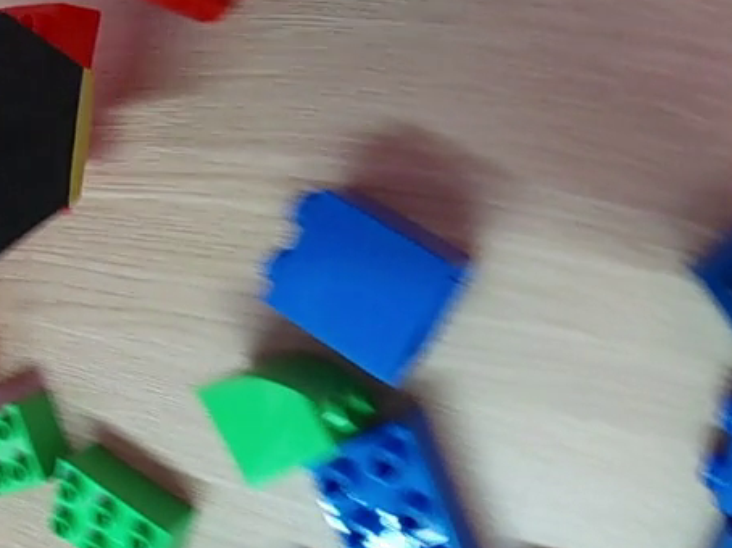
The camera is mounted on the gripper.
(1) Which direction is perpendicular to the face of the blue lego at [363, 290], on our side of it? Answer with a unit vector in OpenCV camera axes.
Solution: (-0.29, 0.07, -0.95)
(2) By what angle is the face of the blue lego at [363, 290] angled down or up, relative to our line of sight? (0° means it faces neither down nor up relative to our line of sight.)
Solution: 6 deg down.
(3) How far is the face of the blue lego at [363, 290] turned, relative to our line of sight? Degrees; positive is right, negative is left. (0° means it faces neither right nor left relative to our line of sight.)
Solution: -17
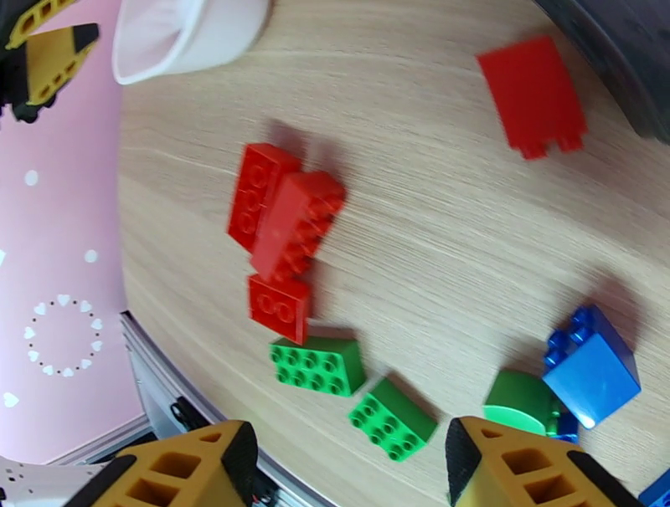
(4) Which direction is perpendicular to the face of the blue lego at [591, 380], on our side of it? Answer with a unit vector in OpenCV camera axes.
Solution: (-0.58, 0.22, -0.78)
